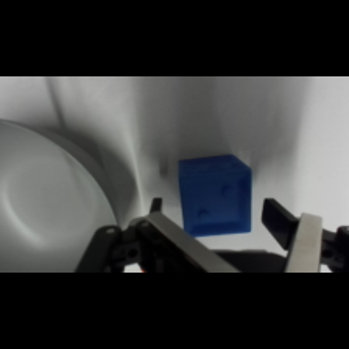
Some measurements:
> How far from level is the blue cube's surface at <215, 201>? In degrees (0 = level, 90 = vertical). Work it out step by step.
Normal (right, down, forward): [-0.02, 0.28, -0.96]
Up: [-0.01, 0.26, -0.96]
Result: 1°
